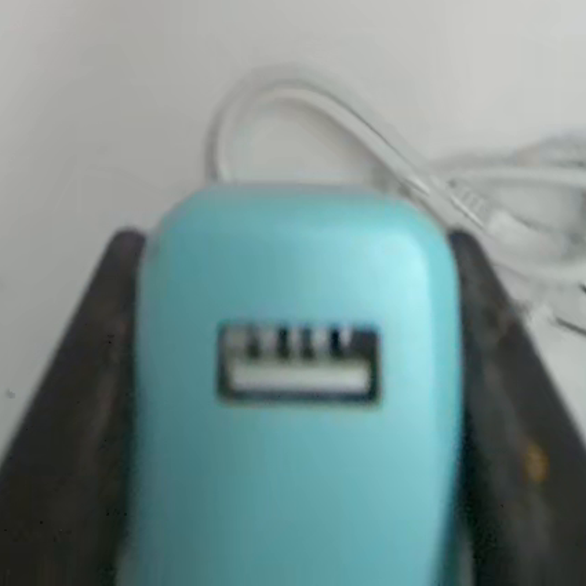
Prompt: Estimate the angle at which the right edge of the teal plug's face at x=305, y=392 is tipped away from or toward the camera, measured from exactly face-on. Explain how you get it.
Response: Normal (right, down, forward): (0.00, 0.20, -0.98)
Result: 1° away from the camera

